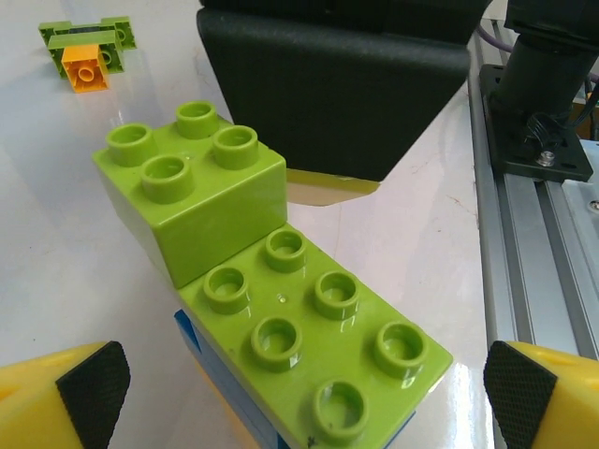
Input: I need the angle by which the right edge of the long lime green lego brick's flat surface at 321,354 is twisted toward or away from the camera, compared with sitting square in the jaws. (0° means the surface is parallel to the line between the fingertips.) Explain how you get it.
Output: Normal (right, down, forward): x=0.00, y=-0.68, z=-0.74
Line between the fingertips: x=1.00, y=-0.02, z=-0.02
Result: away by 1°
